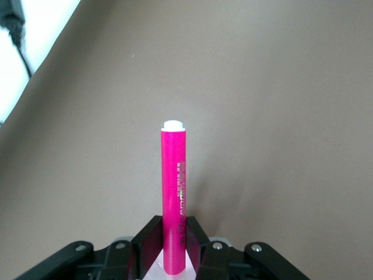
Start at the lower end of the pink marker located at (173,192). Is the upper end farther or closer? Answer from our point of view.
closer

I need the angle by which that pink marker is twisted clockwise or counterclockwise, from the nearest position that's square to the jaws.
clockwise by 2 degrees

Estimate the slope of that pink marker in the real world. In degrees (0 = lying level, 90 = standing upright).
15 degrees

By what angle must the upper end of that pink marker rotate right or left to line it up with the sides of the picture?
turn it left by 1 degree

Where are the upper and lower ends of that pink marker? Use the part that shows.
(174,120) and (172,274)

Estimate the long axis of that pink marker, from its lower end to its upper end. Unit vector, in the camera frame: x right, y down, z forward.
(0.02, -0.99, -0.11)

